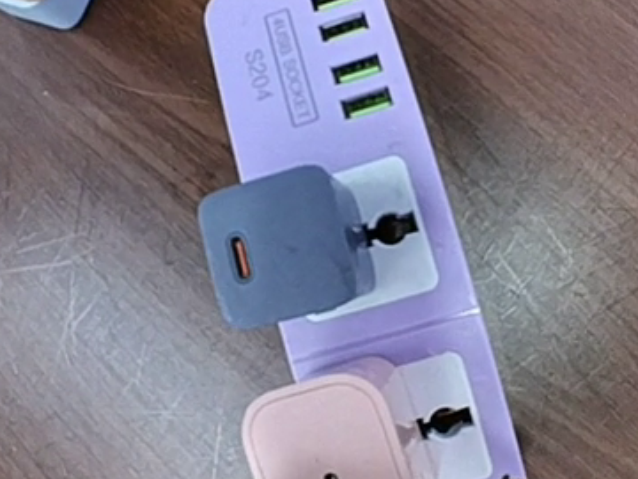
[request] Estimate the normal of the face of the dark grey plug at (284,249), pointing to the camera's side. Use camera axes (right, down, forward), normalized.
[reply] (-0.19, -0.04, -0.98)
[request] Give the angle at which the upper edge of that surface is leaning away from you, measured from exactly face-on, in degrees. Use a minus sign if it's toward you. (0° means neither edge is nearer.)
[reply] 1
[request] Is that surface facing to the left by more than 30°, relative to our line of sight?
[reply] no
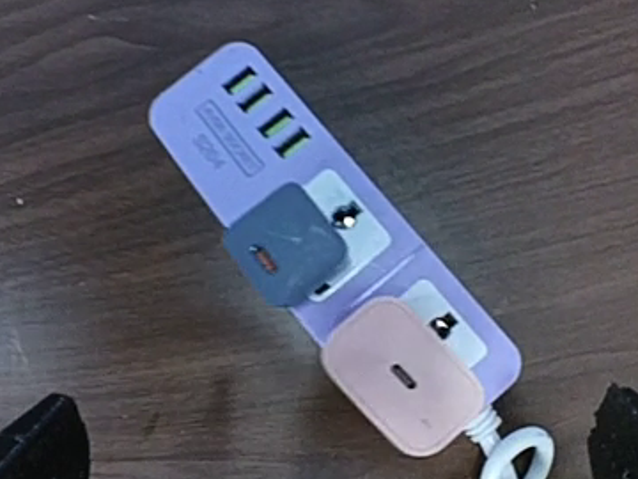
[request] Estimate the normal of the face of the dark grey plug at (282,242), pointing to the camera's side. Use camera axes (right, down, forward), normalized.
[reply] (-0.07, -0.10, -0.99)
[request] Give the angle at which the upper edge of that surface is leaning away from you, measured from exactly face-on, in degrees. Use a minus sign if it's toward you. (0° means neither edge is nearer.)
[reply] 5
